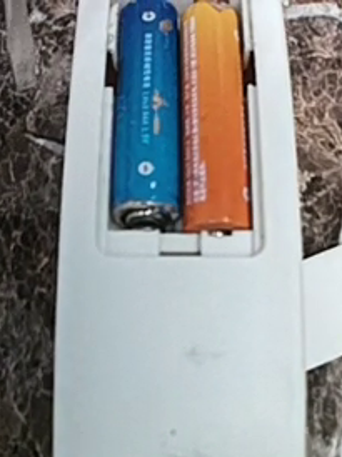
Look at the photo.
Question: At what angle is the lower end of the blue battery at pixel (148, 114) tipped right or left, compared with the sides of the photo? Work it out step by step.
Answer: Ends: lower (146, 229); upper (150, 0)
Result: 1° left

